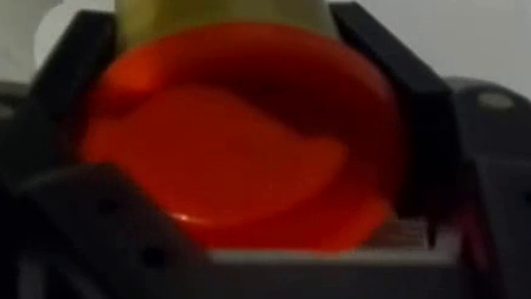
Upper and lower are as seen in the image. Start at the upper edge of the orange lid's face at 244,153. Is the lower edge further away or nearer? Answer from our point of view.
Further away
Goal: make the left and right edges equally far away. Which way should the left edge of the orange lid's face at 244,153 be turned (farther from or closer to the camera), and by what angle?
Turn it farther from the camera by 11°
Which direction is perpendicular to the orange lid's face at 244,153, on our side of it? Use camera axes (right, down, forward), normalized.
(0.22, 0.19, -0.96)
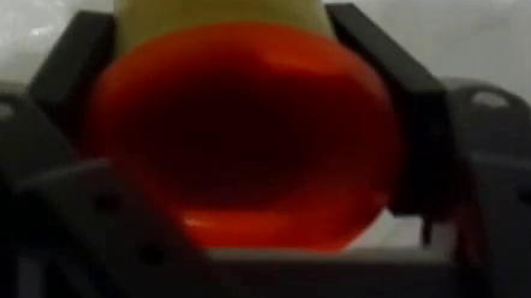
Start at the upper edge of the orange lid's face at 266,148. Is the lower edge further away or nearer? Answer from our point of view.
Further away
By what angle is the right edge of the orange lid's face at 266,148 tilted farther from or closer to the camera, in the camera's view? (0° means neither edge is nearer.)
Farther from the camera by 10°
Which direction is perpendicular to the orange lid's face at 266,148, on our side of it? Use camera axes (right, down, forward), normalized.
(0.17, 0.38, -0.91)
